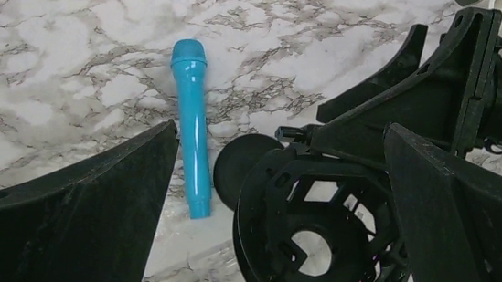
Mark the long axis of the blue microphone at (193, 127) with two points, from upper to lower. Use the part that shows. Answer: (187, 39) and (200, 218)
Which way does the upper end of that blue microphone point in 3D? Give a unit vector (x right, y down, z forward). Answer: (-0.12, -0.99, 0.12)
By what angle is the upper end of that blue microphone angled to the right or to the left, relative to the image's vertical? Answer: to the left by 4°
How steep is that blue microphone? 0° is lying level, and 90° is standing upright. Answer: 5°
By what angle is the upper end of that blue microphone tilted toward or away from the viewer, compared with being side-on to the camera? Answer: away from the viewer by 10°
